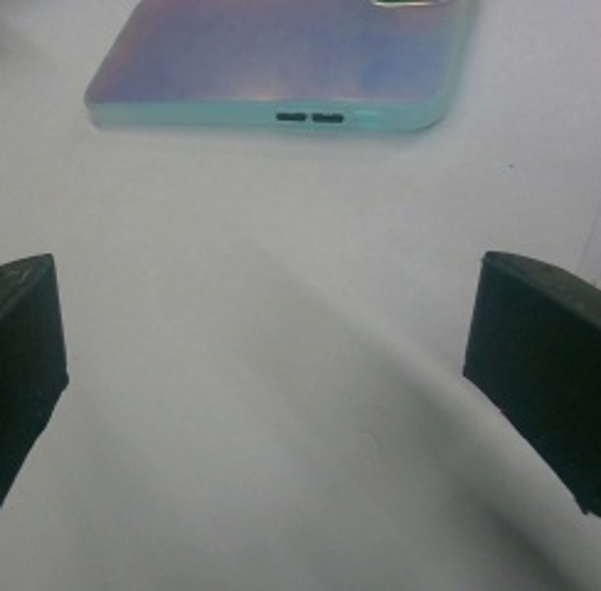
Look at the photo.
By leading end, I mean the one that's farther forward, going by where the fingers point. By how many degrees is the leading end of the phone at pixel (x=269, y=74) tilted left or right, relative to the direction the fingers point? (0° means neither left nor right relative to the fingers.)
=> 60 degrees left.
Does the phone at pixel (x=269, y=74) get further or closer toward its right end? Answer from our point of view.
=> Closer.
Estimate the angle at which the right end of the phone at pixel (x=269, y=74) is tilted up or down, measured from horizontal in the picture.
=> 0 degrees.
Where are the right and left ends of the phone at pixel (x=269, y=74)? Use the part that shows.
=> (x=466, y=75) and (x=82, y=74)
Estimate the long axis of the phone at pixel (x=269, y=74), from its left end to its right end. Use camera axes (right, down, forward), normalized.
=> [0.92, 0.19, -0.33]
